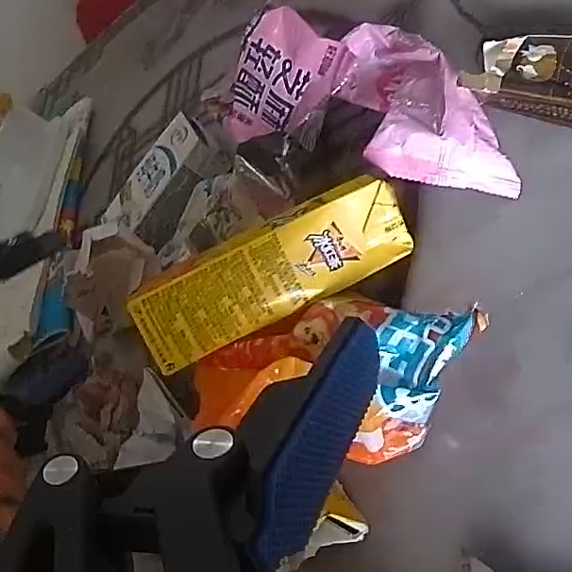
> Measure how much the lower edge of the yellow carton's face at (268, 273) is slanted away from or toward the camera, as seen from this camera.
11° away
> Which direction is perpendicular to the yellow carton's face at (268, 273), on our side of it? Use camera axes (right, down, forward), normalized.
(0.02, 0.22, -0.98)
